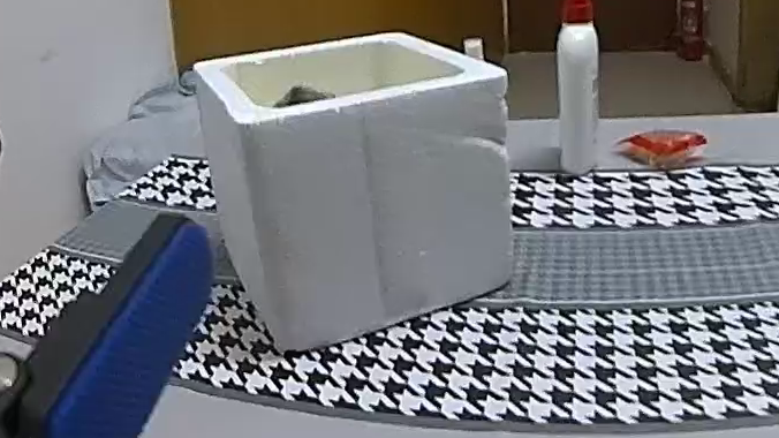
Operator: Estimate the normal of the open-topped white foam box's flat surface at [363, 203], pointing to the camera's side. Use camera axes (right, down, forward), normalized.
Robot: (0.43, 0.37, -0.83)
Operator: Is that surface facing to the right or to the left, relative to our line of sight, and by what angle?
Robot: 25 deg right
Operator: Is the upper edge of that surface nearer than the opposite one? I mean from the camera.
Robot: Yes
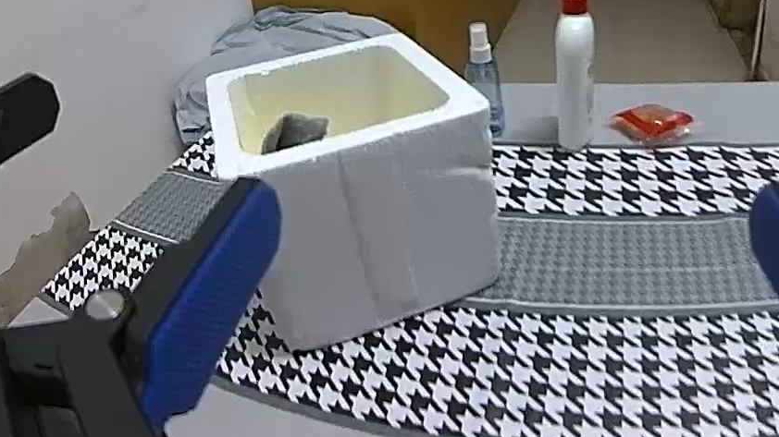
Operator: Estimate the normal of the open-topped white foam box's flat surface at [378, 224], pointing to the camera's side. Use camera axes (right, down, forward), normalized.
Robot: (0.35, 0.53, -0.77)
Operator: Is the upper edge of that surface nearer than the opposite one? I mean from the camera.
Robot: Yes
